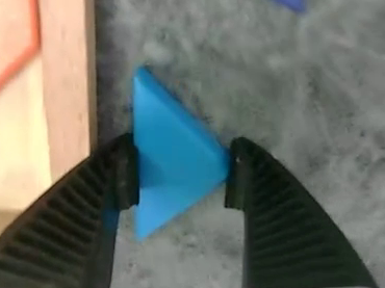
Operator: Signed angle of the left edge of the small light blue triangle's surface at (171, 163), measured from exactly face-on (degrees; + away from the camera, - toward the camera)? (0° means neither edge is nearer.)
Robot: 4
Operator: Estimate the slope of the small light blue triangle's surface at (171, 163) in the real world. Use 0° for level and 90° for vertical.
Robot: 3 deg
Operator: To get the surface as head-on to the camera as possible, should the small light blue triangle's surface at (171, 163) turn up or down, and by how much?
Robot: turn it up by 34 deg
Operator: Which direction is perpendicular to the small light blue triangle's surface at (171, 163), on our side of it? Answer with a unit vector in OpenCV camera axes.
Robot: x=-0.01, y=0.53, z=-0.85
